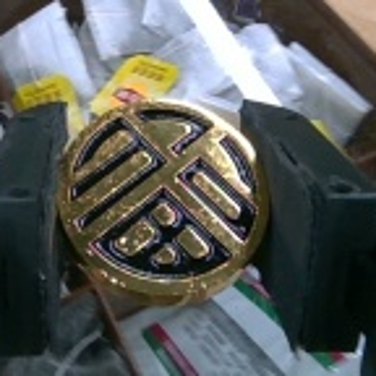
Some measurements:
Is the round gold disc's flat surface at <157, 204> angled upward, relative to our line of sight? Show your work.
Normal (right, down, forward): x=0.10, y=-0.37, z=-0.92
Result: Yes.
